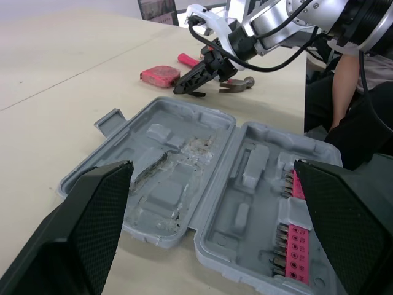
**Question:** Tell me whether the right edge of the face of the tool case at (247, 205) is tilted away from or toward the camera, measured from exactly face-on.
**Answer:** Away

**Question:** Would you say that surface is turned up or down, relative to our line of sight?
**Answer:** Up

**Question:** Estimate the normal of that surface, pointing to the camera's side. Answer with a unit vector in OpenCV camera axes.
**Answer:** x=0.07, y=-0.77, z=-0.63

